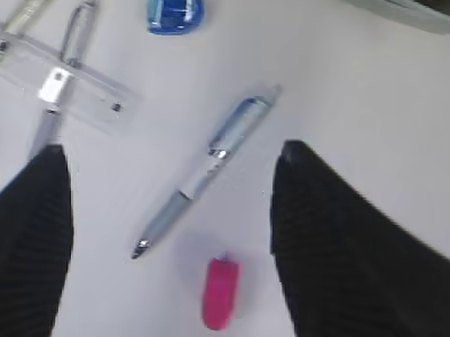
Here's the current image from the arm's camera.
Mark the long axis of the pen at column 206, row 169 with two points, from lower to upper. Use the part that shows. column 135, row 260 and column 273, row 84
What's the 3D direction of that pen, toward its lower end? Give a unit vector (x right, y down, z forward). (-0.62, 0.78, 0.06)
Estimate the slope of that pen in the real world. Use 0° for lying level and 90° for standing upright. 2 deg
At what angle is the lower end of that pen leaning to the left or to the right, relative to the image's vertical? 38 deg left
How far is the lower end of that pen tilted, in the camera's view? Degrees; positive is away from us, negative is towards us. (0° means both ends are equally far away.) 5
